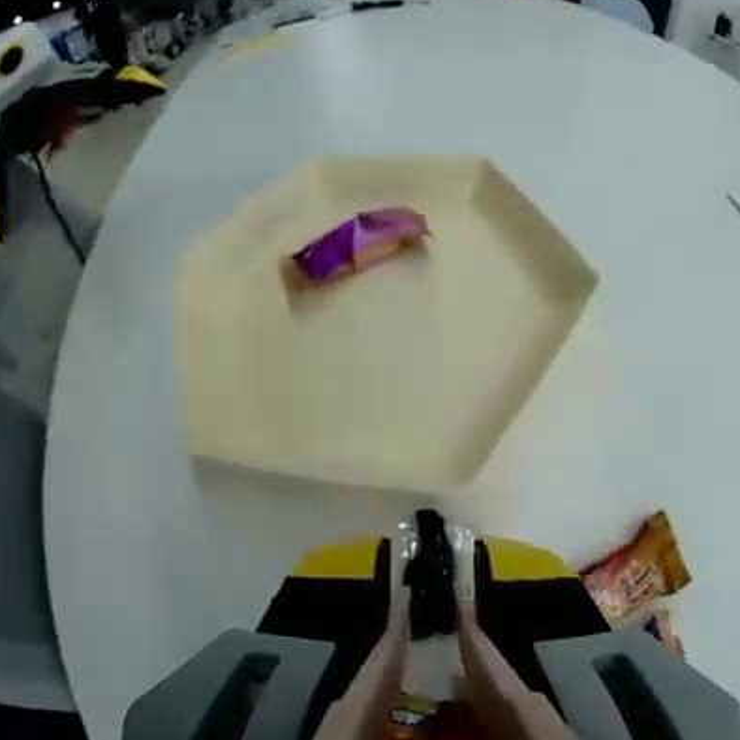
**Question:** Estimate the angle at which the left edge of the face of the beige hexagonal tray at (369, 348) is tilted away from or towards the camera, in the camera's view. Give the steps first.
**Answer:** Normal (right, down, forward): [-0.18, -0.48, -0.86]
Result: away by 12°

